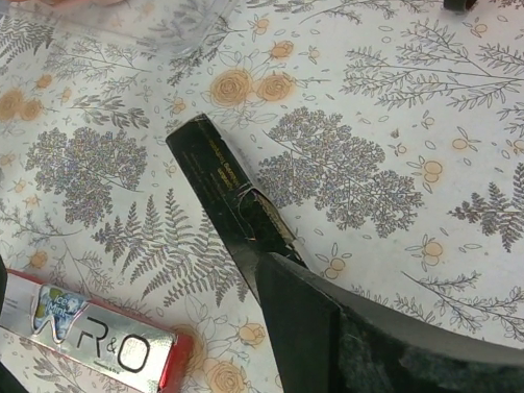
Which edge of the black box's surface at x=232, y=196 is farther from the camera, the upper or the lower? upper
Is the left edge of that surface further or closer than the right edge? further
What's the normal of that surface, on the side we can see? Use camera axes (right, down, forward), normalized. [-0.21, -0.35, -0.91]
